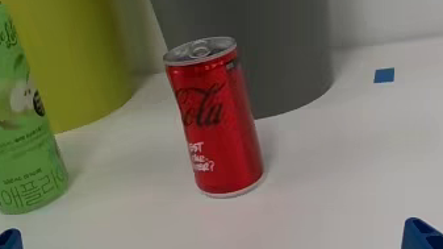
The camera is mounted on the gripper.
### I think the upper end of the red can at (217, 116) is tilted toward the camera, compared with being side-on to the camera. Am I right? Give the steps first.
Ends: upper (197, 40); lower (238, 194)
Axis, lower to upper (right, down, forward): [-0.23, -0.88, -0.42]
Result: yes

